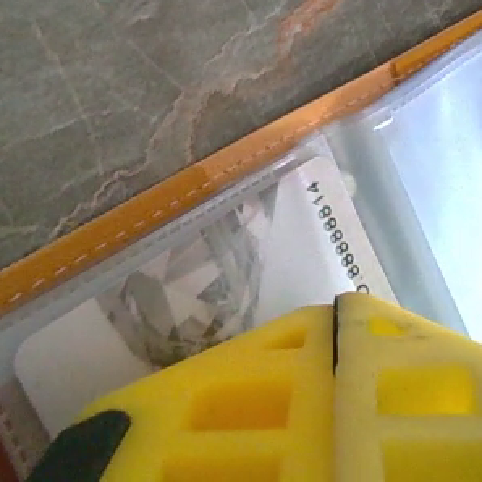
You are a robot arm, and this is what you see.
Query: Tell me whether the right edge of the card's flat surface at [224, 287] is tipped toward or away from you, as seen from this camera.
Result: away from me
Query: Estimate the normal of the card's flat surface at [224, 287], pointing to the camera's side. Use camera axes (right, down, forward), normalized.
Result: [0.38, -0.02, -0.92]
